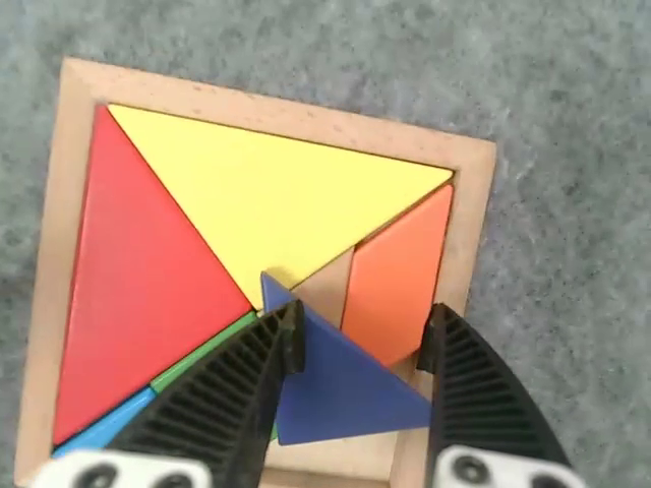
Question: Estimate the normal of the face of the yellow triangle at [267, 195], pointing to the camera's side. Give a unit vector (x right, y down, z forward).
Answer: x=0.08, y=0.07, z=-0.99

